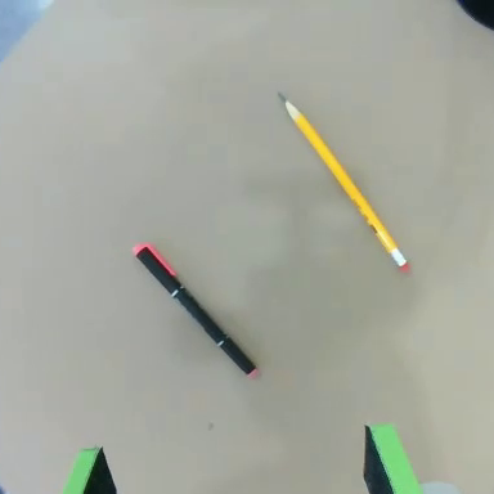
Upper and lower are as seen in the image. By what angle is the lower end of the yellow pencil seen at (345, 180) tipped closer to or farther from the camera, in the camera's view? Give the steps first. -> Ends: lower (406, 271); upper (279, 93)
Axis, upper to lower (right, down, forward): x=0.57, y=0.82, z=-0.07
Result: 4 degrees closer to the camera
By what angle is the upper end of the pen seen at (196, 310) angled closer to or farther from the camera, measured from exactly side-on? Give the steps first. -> Ends: upper (137, 244); lower (255, 376)
Axis, lower to upper (right, down, forward): x=-0.67, y=-0.74, z=0.08
Result: 3 degrees farther from the camera
